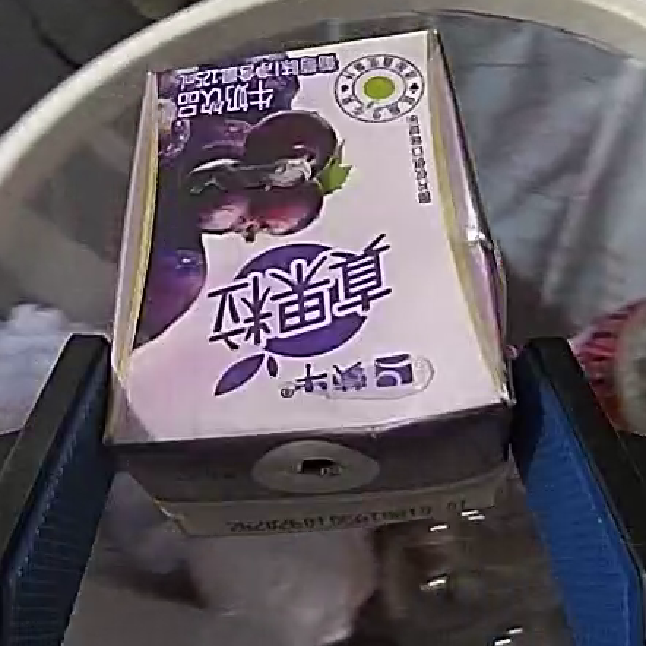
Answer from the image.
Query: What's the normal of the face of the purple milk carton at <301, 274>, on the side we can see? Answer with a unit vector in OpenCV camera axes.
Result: [-0.11, -0.52, -0.85]
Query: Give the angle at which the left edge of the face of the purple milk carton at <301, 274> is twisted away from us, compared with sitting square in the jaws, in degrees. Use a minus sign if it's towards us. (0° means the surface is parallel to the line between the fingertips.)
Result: 7
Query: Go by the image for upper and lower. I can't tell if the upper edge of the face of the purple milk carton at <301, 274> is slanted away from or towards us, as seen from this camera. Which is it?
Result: Away.
